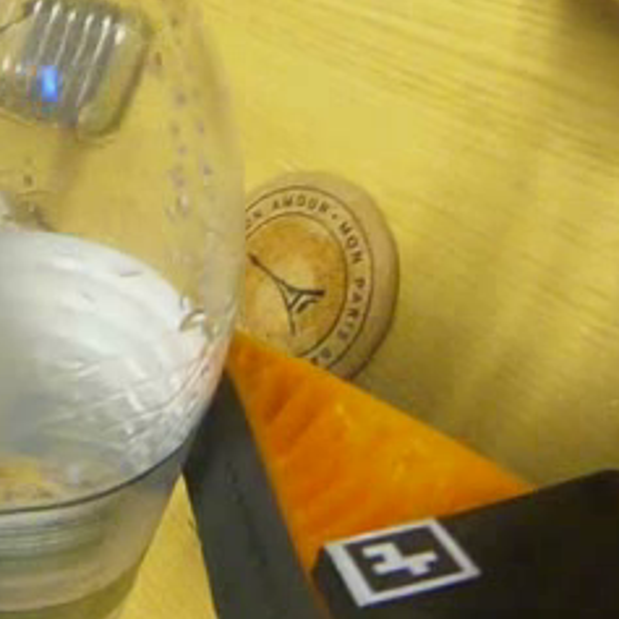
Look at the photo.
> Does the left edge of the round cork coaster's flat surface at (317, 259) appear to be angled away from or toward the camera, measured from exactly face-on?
away
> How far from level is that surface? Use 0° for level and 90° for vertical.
2 deg
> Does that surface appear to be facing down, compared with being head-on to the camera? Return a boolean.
false
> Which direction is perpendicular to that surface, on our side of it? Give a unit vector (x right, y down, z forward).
x=-0.69, y=-0.10, z=-0.72
